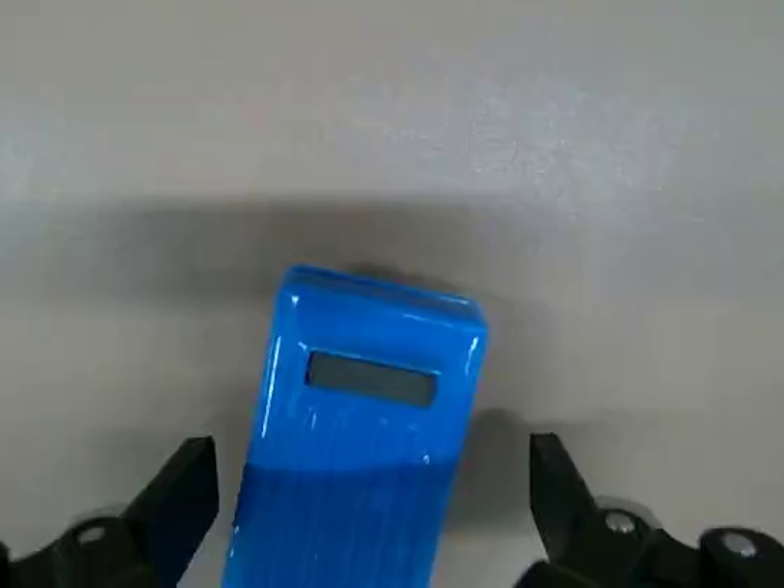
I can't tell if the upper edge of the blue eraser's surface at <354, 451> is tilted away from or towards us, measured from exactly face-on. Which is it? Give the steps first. Normal (right, down, forward): x=0.02, y=0.14, z=-0.99
Result: Towards us
